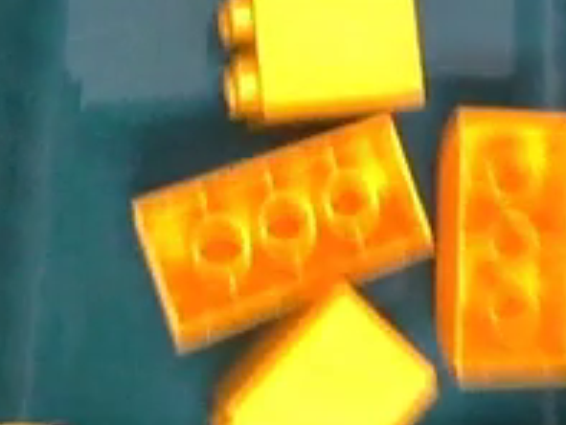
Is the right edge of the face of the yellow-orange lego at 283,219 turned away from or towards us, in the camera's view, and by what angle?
3 degrees away from us
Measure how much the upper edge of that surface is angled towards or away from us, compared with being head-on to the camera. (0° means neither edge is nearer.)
2 degrees away from us
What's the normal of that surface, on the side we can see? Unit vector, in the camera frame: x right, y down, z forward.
(0.06, -0.04, -1.00)
